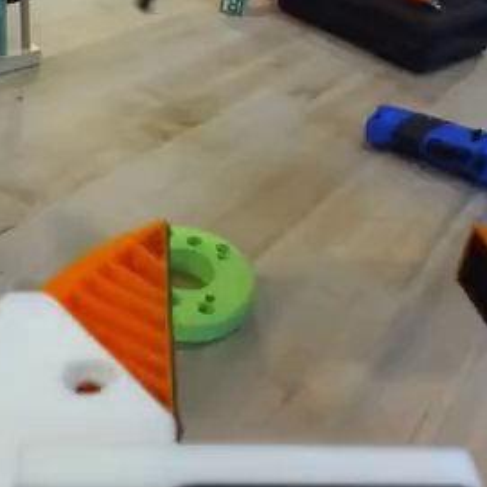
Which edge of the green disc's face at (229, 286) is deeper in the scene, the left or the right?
the right edge

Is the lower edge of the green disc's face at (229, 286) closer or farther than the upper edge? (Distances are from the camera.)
closer

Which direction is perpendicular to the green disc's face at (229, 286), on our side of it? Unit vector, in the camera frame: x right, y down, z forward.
(0.22, -0.76, -0.61)

